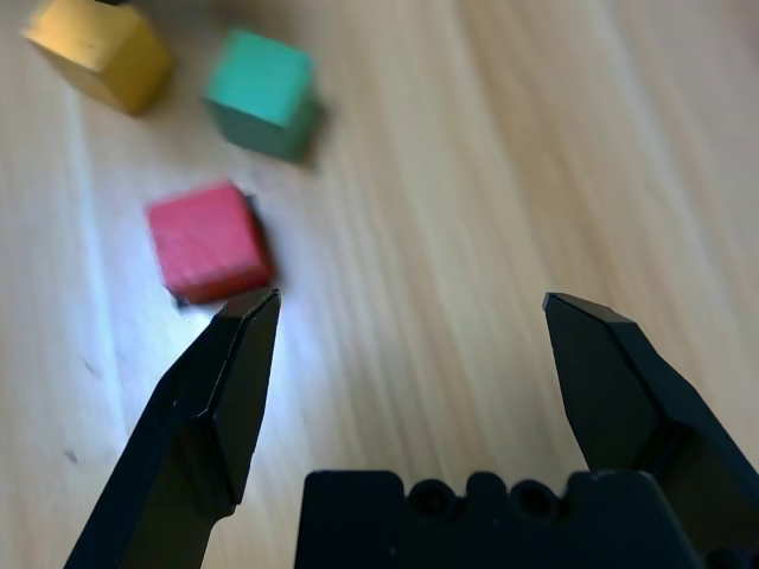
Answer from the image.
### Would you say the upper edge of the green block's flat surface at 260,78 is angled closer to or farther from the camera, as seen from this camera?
farther

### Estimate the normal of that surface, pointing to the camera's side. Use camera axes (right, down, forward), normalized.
x=0.05, y=-0.24, z=-0.97

